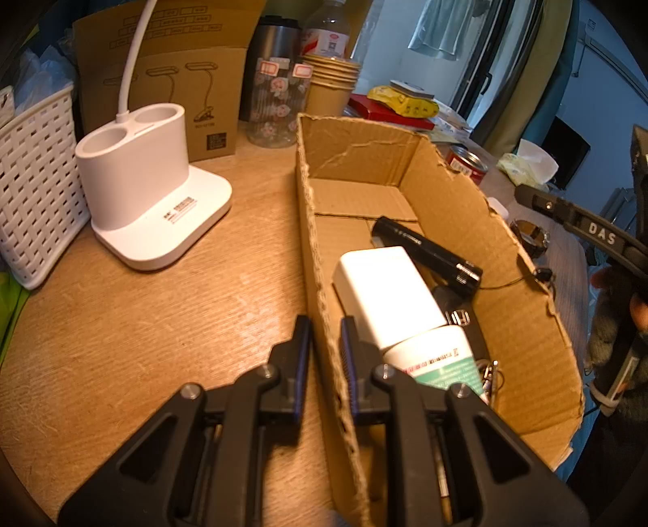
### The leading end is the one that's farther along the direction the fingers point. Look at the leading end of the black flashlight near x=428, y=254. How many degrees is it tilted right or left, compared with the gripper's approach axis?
Left by 48°

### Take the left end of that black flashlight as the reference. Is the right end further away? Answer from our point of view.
No

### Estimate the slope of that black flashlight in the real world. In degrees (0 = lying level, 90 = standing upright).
11°

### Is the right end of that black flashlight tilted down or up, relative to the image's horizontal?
Down

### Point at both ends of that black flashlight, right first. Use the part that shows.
x=479, y=287 and x=375, y=222

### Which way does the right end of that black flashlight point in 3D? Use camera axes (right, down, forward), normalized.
(0.70, 0.52, -0.49)

